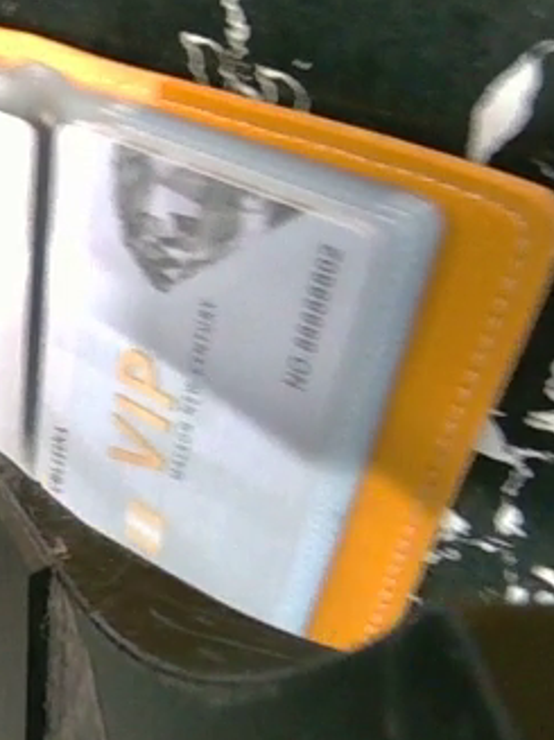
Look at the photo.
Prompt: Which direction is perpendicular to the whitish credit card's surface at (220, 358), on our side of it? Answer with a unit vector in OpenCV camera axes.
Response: [-0.51, 0.43, -0.75]

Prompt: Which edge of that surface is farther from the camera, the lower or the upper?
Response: the lower edge

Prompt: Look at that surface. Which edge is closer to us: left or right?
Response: the right edge

